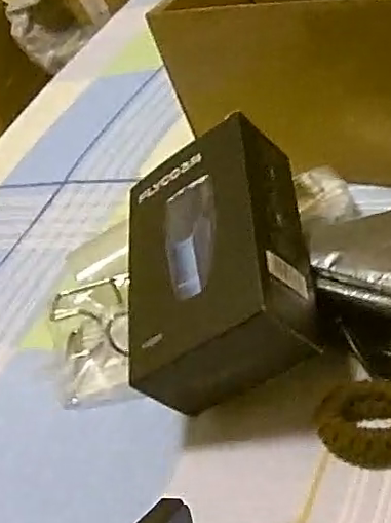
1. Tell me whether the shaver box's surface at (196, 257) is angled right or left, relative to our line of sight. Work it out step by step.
Normal (right, down, forward): (-0.66, -0.46, -0.60)
Result: Left.
